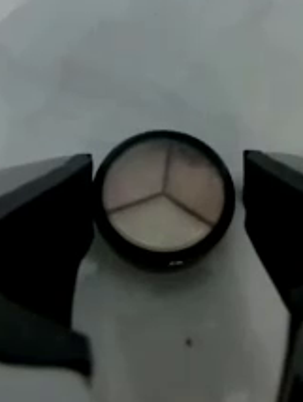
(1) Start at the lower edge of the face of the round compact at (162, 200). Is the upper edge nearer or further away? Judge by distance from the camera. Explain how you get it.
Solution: Normal (right, down, forward): (-0.02, -0.27, -0.96)
Result: Further away
